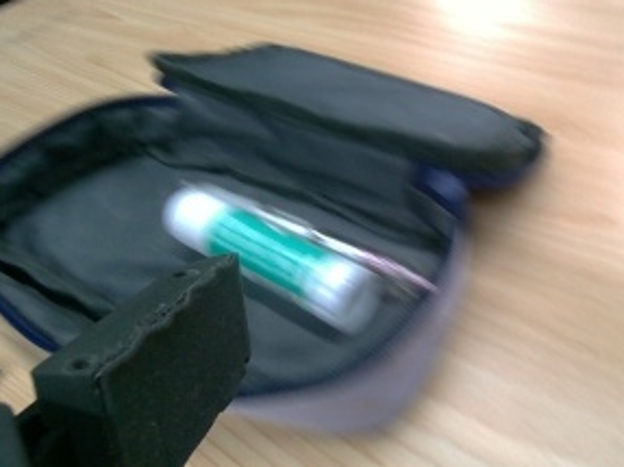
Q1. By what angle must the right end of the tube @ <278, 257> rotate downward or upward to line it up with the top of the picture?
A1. turn it up by 28 degrees

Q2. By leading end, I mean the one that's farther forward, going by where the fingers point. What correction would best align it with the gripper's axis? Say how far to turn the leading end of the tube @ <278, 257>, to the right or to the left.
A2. turn it right by 62 degrees

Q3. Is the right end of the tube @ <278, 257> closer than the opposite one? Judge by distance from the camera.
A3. yes

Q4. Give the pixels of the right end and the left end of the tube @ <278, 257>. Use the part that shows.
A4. <375, 310> and <169, 198>

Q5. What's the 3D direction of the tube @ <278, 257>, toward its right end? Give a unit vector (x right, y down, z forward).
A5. x=0.73, y=0.38, z=-0.57

